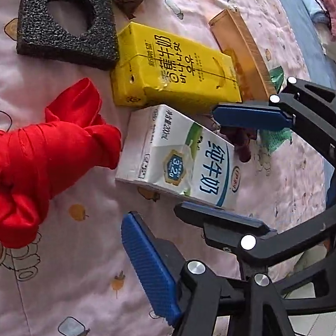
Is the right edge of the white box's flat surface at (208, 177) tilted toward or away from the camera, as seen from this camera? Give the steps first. Normal (right, down, forward): x=0.67, y=0.05, z=-0.74
Result: Away from the camera
